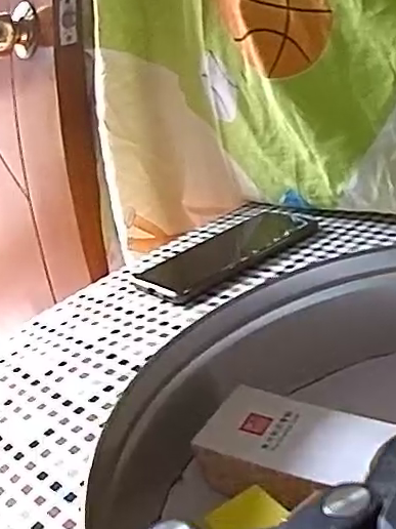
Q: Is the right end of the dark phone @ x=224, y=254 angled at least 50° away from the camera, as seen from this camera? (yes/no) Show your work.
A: Ends: right x=312, y=212; left x=139, y=298
Axis, left to right (right, down, forward): (0.80, -0.37, 0.47)
Result: No.
